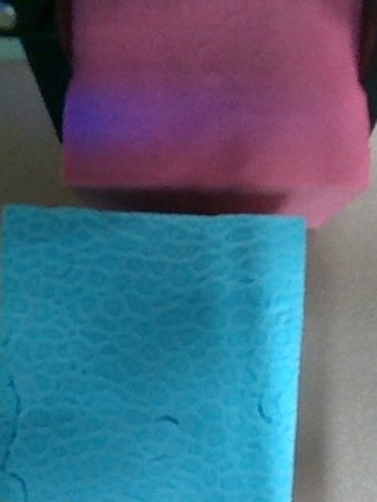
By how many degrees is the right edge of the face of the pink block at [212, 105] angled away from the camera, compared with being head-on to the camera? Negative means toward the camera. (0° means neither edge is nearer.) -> -1
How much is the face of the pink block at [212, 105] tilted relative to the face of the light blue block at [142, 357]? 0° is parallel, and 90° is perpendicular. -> 3 degrees
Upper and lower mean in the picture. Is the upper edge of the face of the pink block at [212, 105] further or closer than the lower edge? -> Further
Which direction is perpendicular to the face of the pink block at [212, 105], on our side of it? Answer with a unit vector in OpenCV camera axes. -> (-0.05, -0.14, -0.99)
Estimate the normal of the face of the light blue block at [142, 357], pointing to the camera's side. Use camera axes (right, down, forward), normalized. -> (-0.04, -0.19, -0.98)
